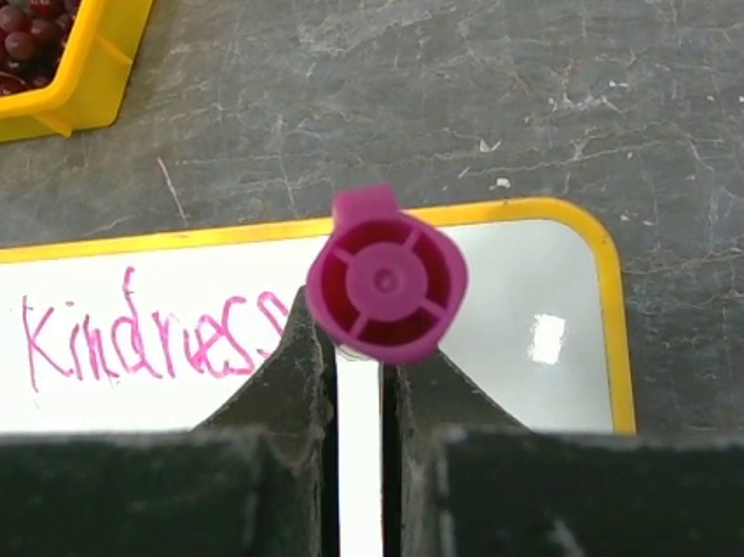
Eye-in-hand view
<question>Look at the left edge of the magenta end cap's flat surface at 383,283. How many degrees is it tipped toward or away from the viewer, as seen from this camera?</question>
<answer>5 degrees away</answer>
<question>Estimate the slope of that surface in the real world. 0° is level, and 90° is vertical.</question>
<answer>35 degrees</answer>
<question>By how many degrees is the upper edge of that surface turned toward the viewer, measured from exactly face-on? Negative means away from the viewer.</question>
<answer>10</answer>
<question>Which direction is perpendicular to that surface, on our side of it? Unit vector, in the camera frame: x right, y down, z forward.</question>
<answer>x=-0.11, y=0.17, z=-0.98</answer>
